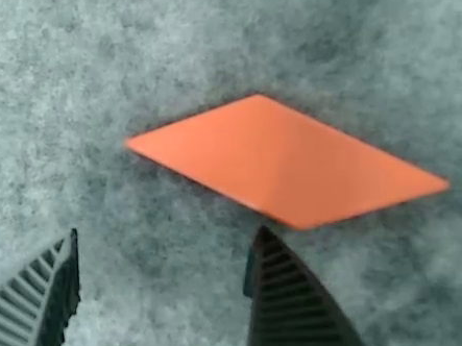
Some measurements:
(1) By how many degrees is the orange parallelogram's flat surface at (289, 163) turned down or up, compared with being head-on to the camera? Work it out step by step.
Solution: Normal (right, down, forward): [0.08, 0.05, -1.00]
Result: 2 degrees down
